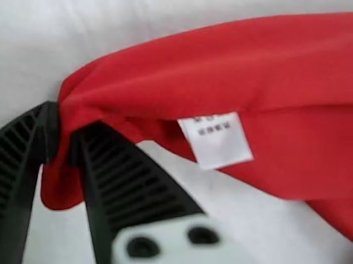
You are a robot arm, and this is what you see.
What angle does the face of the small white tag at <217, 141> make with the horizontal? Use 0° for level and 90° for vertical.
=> 21 degrees.
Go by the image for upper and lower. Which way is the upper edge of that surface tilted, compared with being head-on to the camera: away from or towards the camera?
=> Towards.
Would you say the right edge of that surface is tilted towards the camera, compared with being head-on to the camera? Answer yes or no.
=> No.
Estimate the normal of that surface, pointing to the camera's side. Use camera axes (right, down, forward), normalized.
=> x=0.37, y=0.19, z=-0.91
